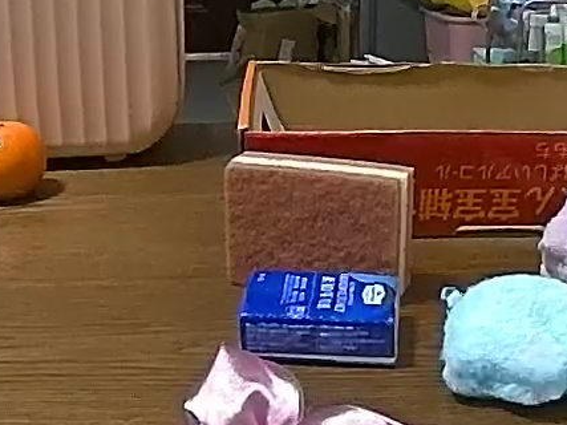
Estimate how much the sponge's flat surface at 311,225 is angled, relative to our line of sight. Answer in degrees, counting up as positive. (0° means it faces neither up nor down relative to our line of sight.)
-16

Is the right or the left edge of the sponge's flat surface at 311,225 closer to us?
The right edge

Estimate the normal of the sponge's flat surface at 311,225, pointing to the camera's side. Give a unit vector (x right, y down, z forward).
x=-0.33, y=0.25, z=-0.91

